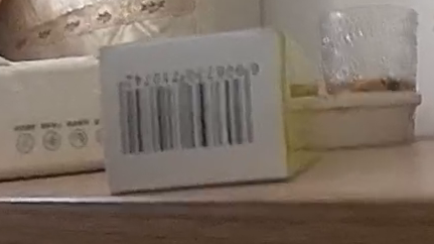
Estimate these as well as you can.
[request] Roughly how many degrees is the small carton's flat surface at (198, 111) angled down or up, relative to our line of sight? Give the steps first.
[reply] Normal (right, down, forward): x=-0.19, y=0.00, z=-0.98
Result: 1° up.
